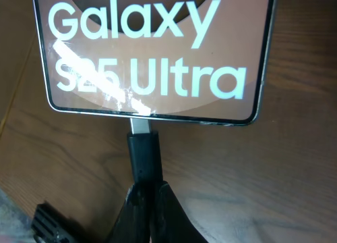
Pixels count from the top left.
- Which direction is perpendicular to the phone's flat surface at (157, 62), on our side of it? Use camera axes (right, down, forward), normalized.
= x=-0.14, y=0.34, z=-0.93
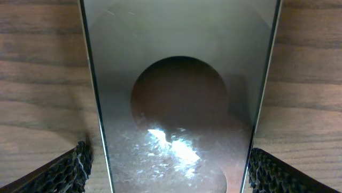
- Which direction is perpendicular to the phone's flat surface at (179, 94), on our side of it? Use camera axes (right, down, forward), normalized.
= x=0.01, y=0.33, z=-0.94
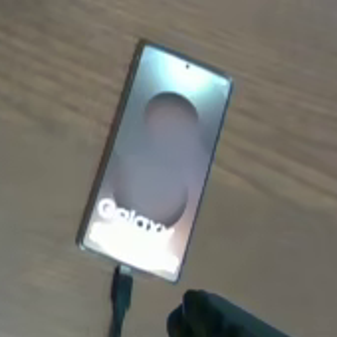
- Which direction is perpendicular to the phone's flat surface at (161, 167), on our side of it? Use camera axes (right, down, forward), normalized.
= x=0.48, y=-0.09, z=-0.87
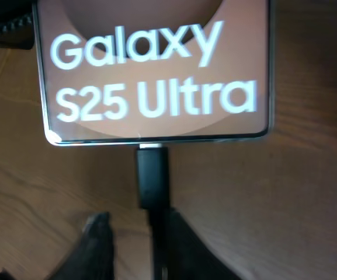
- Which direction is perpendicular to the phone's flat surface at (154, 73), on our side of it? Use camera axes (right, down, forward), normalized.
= x=-0.03, y=0.15, z=-0.99
